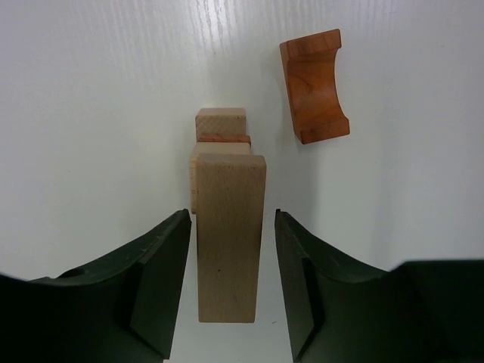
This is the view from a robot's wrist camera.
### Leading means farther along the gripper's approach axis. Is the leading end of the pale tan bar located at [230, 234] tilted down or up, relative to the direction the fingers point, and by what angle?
up by 62 degrees

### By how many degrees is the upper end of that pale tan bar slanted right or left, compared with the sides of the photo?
right by 1 degree

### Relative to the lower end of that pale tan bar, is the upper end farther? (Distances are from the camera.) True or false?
false

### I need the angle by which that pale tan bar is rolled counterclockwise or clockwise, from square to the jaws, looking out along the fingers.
clockwise by 3 degrees

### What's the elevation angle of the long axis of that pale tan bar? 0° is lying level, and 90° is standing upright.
1 degree

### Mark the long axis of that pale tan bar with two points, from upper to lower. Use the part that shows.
[231, 154] and [228, 322]

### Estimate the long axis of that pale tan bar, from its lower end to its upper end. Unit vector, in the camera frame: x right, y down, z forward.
[0.03, -0.93, -0.37]

